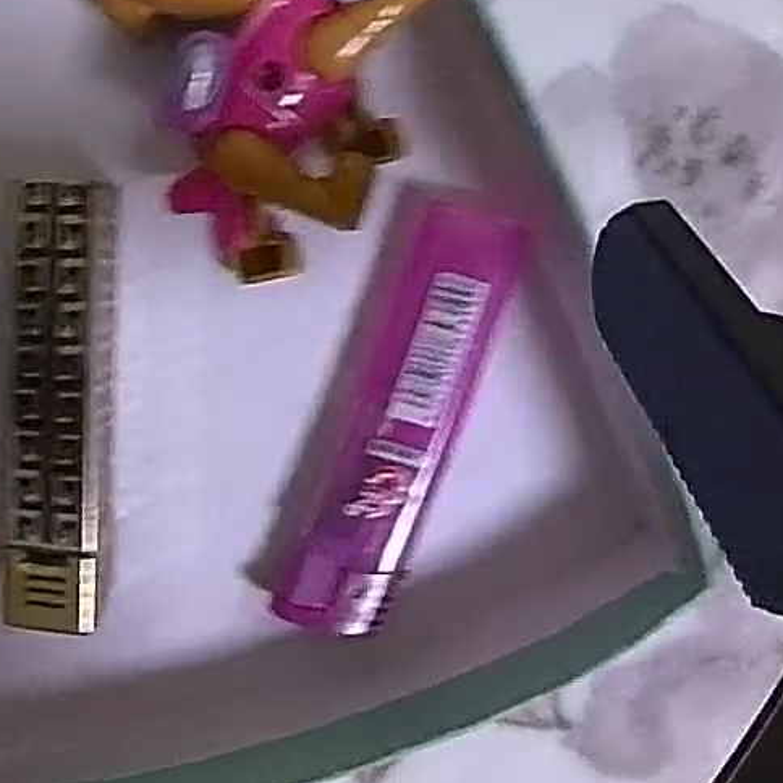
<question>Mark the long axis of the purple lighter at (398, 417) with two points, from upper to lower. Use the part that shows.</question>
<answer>(469, 194) and (313, 634)</answer>
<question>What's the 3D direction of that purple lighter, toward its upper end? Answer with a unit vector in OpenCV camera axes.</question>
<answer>(0.30, -0.95, -0.11)</answer>
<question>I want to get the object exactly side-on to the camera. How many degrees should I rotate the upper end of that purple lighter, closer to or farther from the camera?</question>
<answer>turn it 8° farther from the camera</answer>
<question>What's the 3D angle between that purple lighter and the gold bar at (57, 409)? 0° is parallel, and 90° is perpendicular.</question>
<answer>16°</answer>
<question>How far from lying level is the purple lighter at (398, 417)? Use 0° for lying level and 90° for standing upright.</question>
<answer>1°</answer>
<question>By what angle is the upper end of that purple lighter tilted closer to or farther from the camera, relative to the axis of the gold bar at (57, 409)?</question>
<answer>1° farther from the camera</answer>
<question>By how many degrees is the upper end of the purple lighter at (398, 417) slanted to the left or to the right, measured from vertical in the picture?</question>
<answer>20° to the right</answer>
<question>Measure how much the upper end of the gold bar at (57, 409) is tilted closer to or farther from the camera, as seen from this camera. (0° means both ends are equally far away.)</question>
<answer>9° closer to the camera</answer>
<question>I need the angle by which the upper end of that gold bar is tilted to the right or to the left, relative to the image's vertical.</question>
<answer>3° to the right</answer>
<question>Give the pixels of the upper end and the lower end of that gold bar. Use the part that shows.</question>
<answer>(71, 180) and (46, 634)</answer>
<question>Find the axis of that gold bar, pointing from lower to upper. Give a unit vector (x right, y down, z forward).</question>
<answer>(0.03, -0.99, -0.12)</answer>
